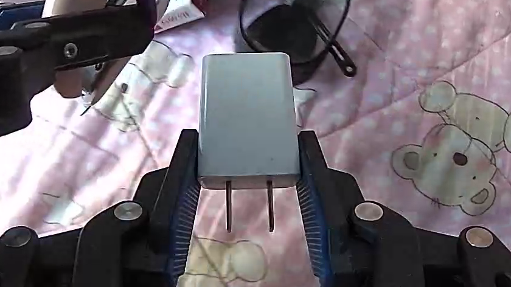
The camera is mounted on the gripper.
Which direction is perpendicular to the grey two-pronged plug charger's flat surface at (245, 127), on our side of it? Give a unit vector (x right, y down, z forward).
x=-0.03, y=-0.28, z=-0.96

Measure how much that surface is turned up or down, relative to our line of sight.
up by 19 degrees

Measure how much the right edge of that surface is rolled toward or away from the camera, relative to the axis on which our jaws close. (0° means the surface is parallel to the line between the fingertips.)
toward the camera by 3 degrees

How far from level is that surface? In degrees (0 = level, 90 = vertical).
11 degrees

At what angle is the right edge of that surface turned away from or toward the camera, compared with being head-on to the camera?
toward the camera by 3 degrees

